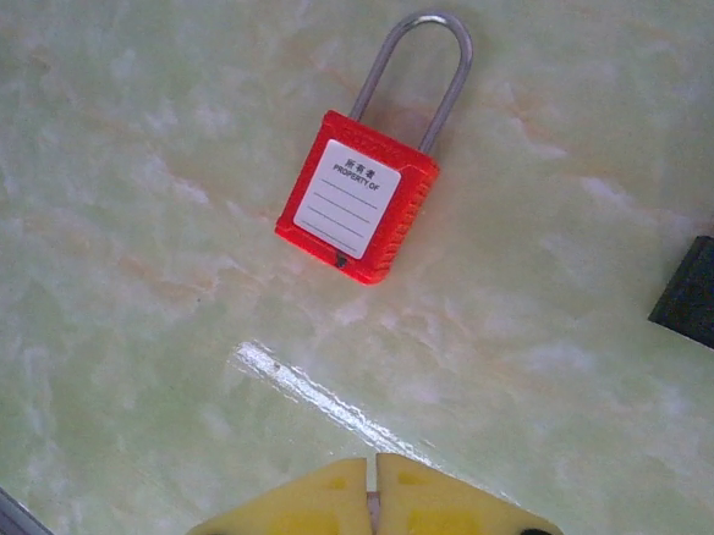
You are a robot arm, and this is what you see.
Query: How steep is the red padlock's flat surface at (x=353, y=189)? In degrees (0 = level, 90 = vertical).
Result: 1°.
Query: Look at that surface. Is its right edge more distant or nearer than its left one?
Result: Nearer.
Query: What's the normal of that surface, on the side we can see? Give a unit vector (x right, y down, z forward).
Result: [-0.33, 0.05, -0.94]
